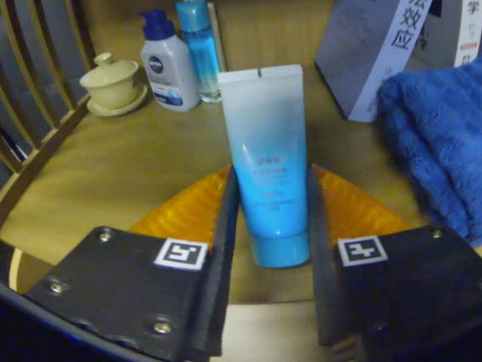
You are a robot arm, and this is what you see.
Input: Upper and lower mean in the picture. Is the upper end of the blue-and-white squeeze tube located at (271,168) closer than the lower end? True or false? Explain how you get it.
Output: Ends: upper (261,66); lower (283,268)
Axis, lower to upper (right, down, forward): (-0.11, -0.90, -0.42)
Result: true
